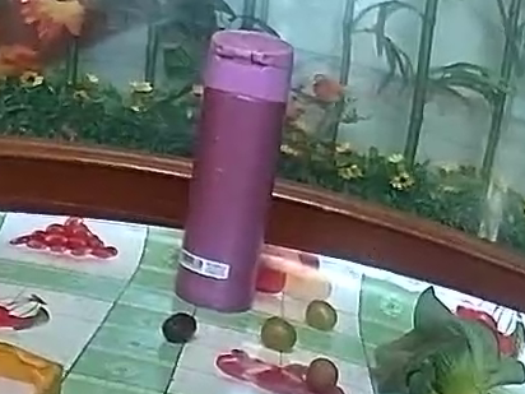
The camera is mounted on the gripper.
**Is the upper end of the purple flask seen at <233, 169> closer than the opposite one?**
yes

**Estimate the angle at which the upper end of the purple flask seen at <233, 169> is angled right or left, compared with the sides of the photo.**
right by 10 deg

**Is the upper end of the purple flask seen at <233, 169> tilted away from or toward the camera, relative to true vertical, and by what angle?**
0 deg

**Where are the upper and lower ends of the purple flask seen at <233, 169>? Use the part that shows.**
<254, 31> and <208, 308>

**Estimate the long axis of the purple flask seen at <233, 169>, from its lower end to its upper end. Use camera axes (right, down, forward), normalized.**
[0.21, -0.96, -0.18]

